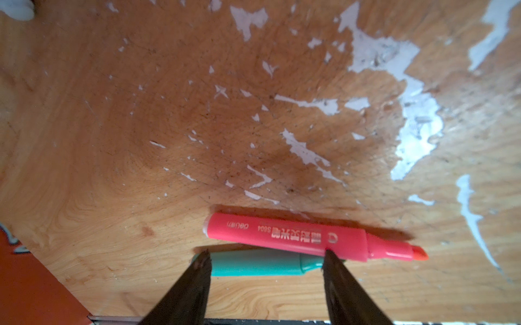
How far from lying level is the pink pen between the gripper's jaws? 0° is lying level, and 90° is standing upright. 1 degree
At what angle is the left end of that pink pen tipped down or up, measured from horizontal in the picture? 8 degrees up
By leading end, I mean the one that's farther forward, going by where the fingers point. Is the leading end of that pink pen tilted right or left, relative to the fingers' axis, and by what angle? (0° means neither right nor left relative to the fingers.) 73 degrees left
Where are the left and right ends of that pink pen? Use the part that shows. (204, 224) and (427, 255)
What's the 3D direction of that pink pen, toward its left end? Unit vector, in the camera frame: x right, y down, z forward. [-0.94, -0.02, 0.33]
